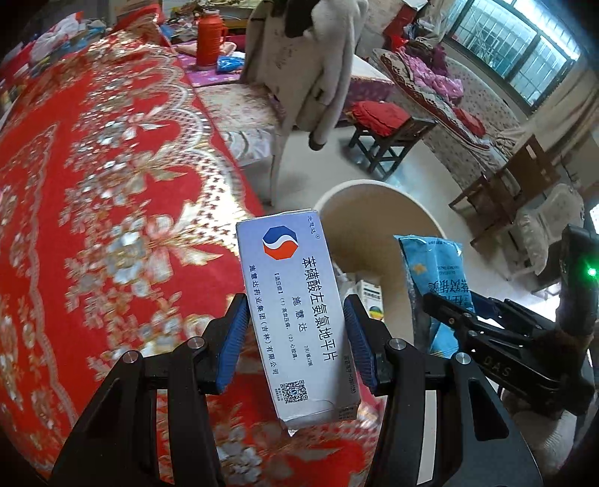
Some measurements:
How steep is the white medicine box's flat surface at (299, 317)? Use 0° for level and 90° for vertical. 13 degrees
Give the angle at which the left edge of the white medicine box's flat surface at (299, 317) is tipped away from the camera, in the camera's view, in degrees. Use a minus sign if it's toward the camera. -2
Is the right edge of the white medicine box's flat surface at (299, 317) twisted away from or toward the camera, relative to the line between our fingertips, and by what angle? Away by 1 degree
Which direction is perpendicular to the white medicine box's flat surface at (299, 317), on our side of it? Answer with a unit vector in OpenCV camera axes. x=0.04, y=-0.31, z=-0.95
